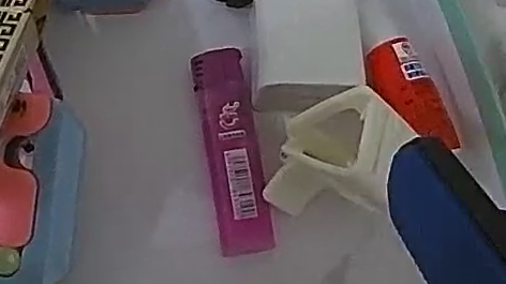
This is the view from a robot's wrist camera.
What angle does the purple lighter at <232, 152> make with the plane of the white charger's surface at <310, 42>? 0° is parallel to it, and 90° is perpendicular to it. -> 0 degrees
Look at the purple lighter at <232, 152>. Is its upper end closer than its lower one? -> no
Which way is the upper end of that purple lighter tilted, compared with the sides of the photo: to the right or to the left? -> to the left
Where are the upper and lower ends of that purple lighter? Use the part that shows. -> <214, 48> and <249, 255>
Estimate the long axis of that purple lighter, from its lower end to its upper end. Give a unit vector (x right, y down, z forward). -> x=-0.18, y=-0.94, z=0.28
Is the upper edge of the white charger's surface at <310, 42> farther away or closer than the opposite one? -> farther away
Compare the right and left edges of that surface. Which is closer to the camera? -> the left edge
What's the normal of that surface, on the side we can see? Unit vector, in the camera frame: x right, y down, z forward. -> x=0.15, y=-0.31, z=-0.94
